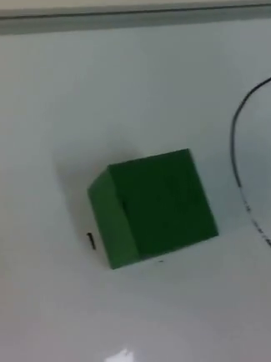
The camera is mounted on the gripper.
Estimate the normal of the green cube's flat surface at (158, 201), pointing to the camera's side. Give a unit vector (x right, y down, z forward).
[0.33, -0.29, -0.90]
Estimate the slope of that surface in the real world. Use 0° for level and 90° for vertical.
1 degree.
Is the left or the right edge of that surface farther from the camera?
Right.
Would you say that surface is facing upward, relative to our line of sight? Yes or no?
Yes.
